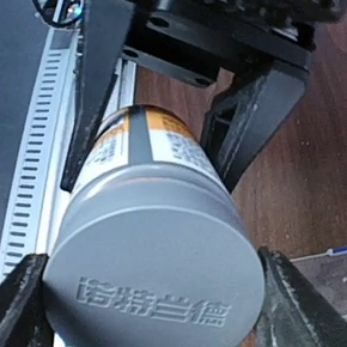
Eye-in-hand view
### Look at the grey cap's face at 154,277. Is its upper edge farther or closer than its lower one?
closer

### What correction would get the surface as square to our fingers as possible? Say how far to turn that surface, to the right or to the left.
turn it 3 degrees left

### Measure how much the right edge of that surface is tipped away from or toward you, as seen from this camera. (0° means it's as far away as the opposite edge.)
4 degrees away

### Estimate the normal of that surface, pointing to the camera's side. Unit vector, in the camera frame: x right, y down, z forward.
[0.11, 0.35, -0.93]

